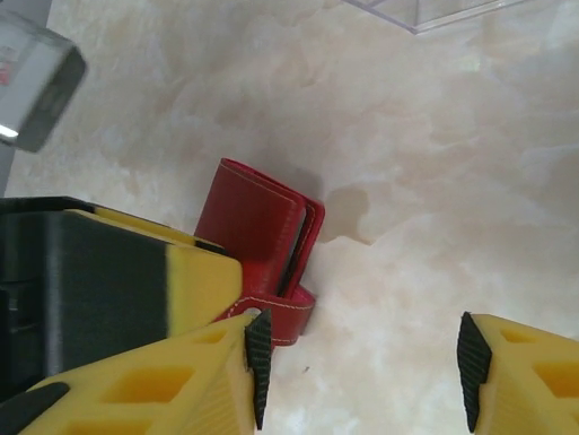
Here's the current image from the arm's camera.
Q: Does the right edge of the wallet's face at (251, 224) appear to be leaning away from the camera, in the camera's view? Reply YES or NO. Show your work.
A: Normal (right, down, forward): x=-0.71, y=-0.17, z=-0.69
Result: NO
